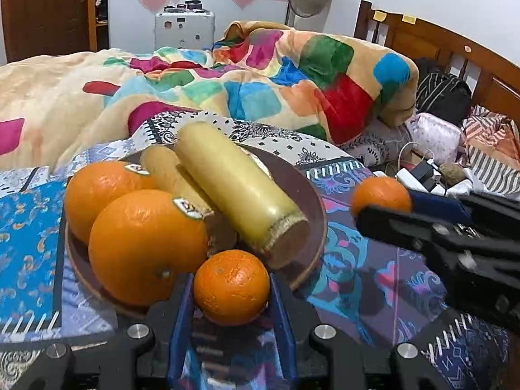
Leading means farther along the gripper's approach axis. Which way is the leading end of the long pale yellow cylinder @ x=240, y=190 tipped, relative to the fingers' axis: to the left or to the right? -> Left
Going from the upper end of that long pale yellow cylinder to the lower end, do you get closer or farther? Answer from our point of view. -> Closer
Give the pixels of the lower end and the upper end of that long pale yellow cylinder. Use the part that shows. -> x=297, y=255 and x=182, y=127
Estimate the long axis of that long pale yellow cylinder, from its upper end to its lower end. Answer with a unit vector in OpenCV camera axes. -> x=0.60, y=0.64, z=-0.48
